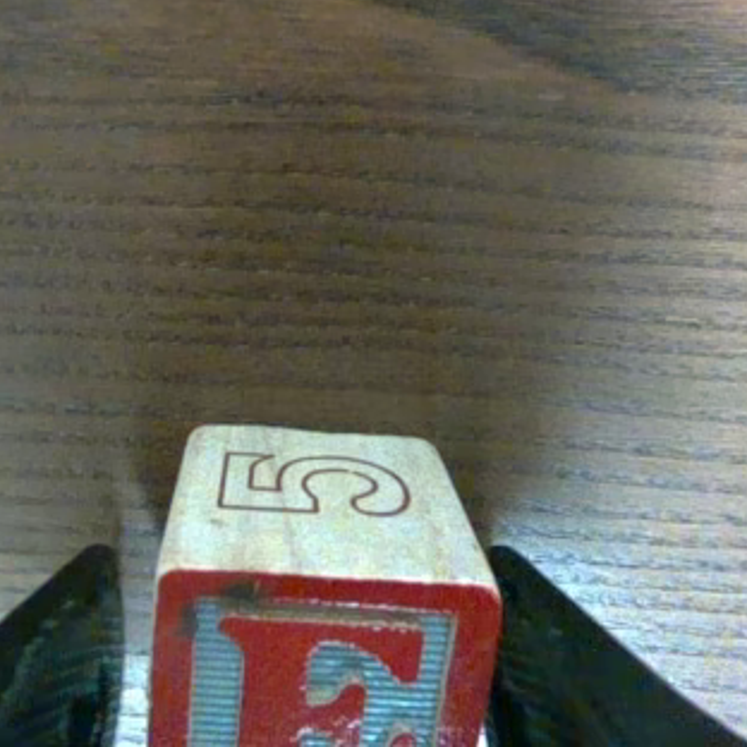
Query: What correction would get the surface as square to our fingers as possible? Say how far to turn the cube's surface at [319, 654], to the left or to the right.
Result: turn it to the left by 2°
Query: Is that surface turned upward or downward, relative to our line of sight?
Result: downward
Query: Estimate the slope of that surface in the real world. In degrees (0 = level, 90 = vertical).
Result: 2°
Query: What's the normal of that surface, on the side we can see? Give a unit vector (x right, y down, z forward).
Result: [0.13, 0.30, -0.94]
